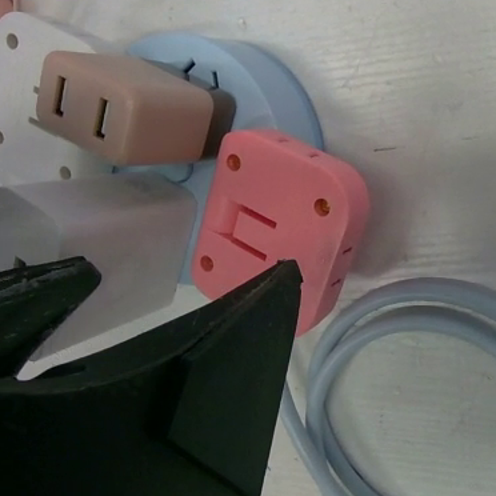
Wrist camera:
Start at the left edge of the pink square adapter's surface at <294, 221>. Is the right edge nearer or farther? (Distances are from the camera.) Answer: nearer
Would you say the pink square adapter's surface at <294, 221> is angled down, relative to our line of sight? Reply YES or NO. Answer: YES
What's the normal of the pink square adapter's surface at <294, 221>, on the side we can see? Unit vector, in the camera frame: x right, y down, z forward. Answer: x=-0.61, y=0.21, z=-0.76
